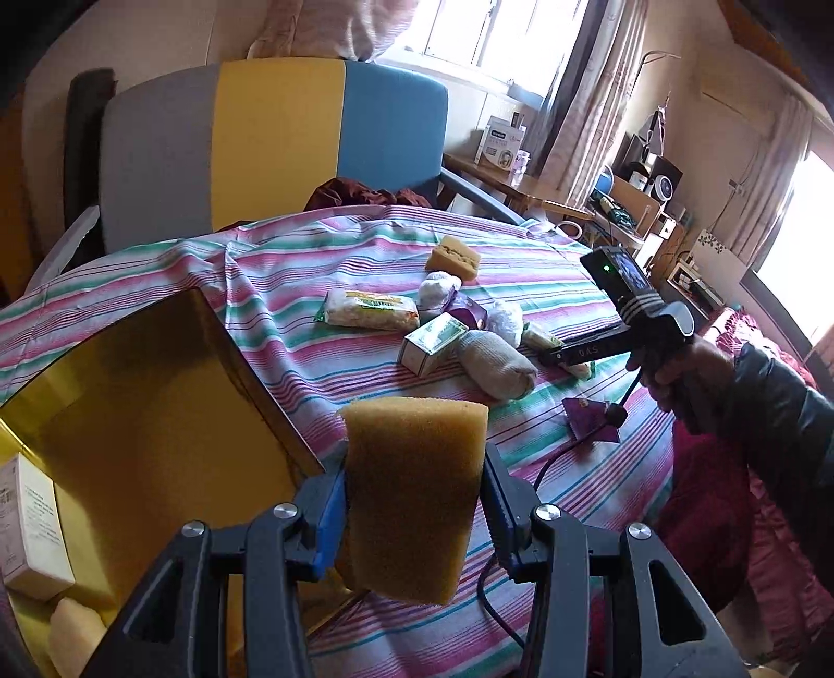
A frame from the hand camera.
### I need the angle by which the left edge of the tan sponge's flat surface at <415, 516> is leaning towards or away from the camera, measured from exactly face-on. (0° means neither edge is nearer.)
8 degrees away

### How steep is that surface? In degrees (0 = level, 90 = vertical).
48 degrees

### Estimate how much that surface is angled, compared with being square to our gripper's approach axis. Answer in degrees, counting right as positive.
-8

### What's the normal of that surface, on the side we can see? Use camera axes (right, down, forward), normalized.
x=-0.11, y=-0.05, z=-0.99

